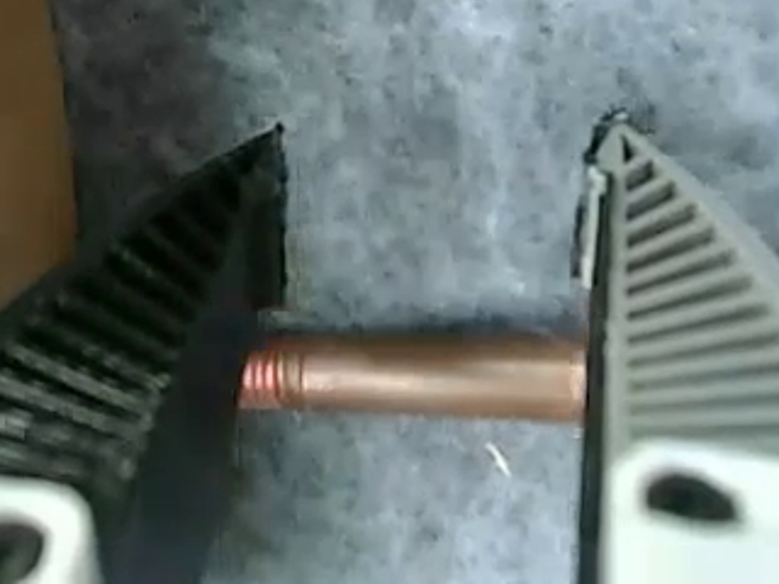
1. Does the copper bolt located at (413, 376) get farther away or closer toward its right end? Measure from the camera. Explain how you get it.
Ends: right (587, 383); left (244, 369)
Axis, left to right (right, down, forward): x=0.97, y=0.01, z=-0.25
Result: closer
